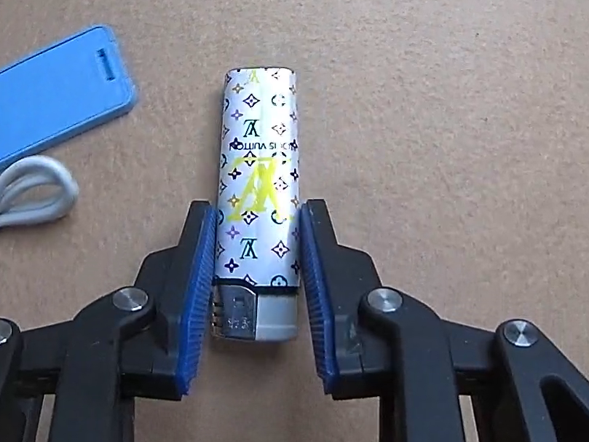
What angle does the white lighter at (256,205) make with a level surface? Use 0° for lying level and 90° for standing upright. 7°
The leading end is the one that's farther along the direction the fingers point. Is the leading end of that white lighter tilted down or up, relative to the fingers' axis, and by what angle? 43° up
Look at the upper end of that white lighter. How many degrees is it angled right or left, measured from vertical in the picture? 1° right
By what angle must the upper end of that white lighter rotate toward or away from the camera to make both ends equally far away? turn it 21° toward the camera
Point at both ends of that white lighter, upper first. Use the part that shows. (258,68) and (254,341)
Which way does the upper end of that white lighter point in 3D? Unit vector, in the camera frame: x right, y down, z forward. (-0.02, -0.96, 0.29)
